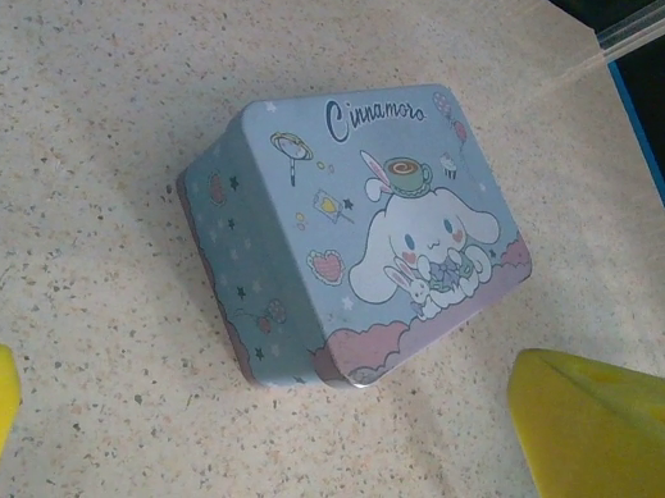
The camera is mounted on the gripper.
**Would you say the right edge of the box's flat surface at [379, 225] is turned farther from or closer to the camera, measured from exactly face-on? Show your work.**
Normal (right, down, forward): (0.64, -0.26, -0.72)
Result: farther

